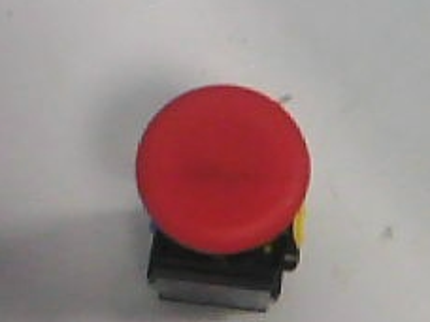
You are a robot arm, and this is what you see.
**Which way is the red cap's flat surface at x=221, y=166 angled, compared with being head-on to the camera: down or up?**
Up

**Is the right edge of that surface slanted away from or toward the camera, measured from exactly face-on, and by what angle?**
Away by 1 degree

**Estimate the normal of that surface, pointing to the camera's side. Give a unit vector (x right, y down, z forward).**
(0.01, -0.35, -0.94)

